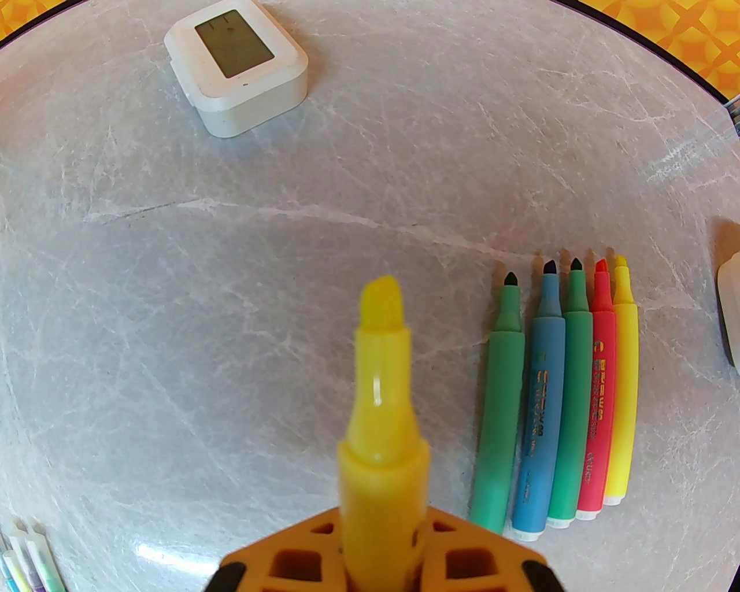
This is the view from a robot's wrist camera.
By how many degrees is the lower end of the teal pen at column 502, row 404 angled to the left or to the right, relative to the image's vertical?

6° left

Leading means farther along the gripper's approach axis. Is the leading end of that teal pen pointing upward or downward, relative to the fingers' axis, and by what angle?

54° up

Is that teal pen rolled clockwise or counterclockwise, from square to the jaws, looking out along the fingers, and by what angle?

8° CW

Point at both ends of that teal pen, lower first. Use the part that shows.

column 483, row 532 and column 509, row 272

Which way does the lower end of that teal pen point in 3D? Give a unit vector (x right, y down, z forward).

(-0.10, 0.97, -0.21)

